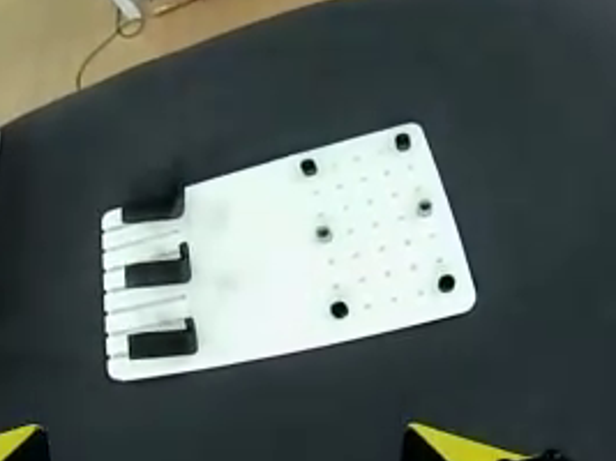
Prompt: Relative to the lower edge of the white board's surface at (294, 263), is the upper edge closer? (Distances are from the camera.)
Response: No

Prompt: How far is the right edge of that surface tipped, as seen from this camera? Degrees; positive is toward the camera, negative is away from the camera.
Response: 14

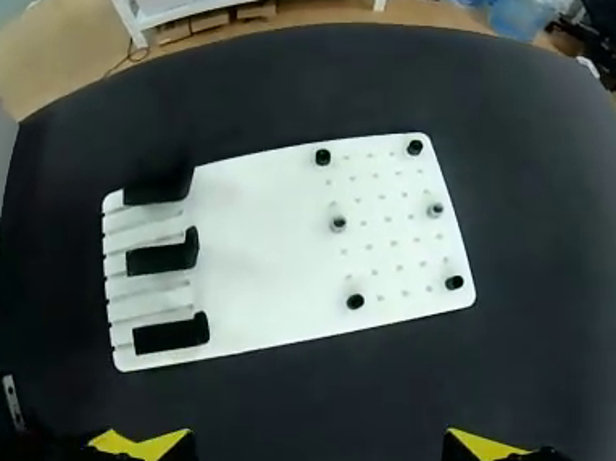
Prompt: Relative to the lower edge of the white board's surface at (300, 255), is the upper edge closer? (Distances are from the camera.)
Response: No

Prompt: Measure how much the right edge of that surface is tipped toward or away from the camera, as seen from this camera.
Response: Toward by 1°

